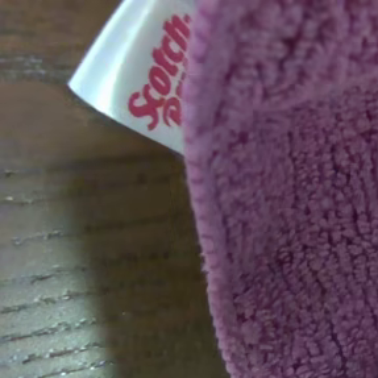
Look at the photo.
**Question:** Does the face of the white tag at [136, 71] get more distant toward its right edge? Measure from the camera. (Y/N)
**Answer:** N

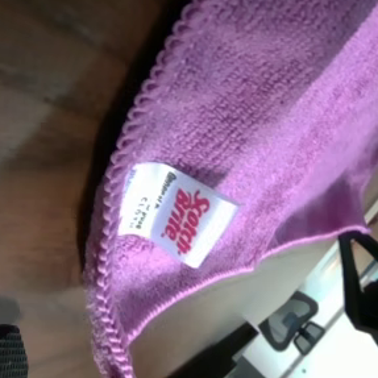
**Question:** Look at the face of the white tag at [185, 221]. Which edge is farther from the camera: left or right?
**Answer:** left

